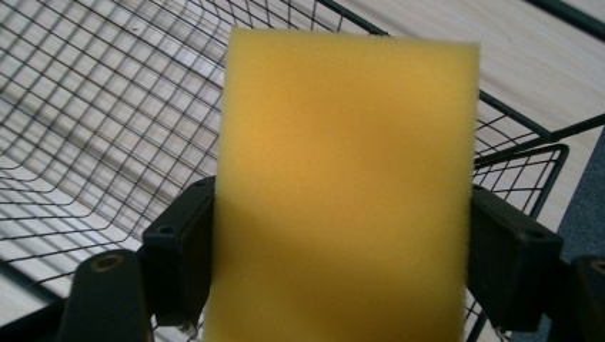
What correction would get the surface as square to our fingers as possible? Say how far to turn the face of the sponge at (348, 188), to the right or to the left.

turn it to the right by 1°

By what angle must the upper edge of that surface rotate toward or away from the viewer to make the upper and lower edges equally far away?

turn it away from the viewer by 3°

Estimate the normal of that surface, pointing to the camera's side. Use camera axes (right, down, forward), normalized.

(0.00, 0.00, -1.00)

